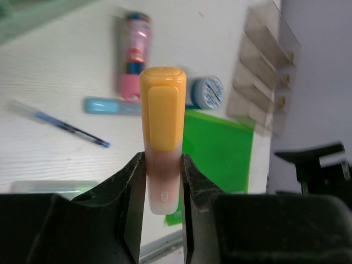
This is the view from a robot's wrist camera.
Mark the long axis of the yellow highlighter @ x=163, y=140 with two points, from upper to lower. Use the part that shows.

x=161, y=67 and x=164, y=214

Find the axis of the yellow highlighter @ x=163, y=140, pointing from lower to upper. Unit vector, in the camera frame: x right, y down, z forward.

x=0.02, y=-0.80, z=-0.60

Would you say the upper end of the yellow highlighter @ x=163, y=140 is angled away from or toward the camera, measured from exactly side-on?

toward

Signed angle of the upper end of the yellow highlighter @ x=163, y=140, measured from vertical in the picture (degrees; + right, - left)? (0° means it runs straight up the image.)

-1

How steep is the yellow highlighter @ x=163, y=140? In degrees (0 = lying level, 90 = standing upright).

22 degrees

